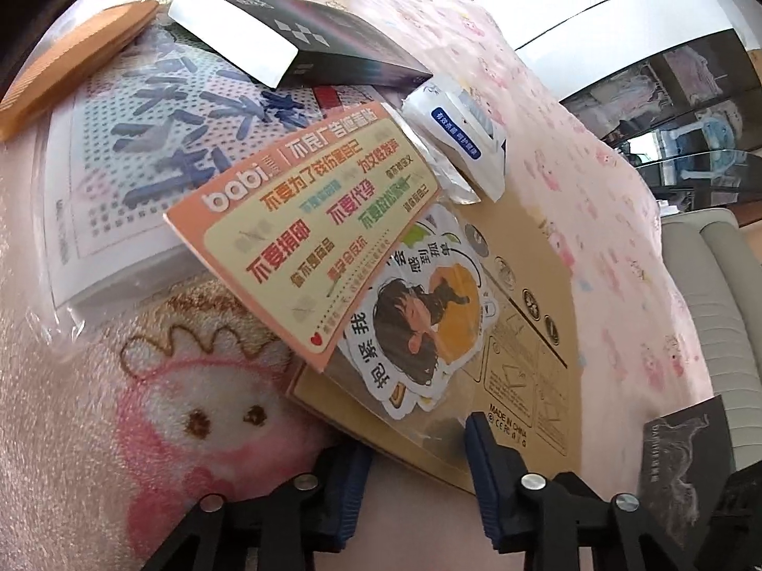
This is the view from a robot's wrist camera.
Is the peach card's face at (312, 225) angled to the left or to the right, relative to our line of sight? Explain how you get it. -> Normal (right, down, forward): [0.69, -0.31, -0.66]
Result: right
